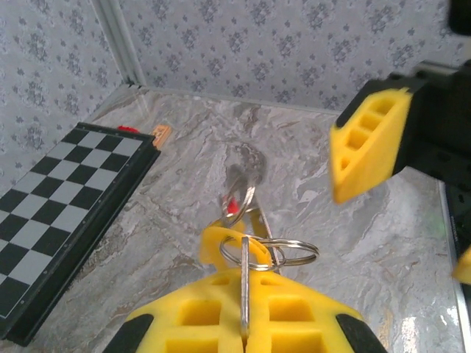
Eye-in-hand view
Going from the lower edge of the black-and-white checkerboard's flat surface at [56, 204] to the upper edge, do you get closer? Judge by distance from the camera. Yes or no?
No

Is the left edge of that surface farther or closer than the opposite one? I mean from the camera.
Farther

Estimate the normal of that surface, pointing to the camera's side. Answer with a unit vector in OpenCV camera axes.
x=-0.07, y=-0.65, z=-0.75

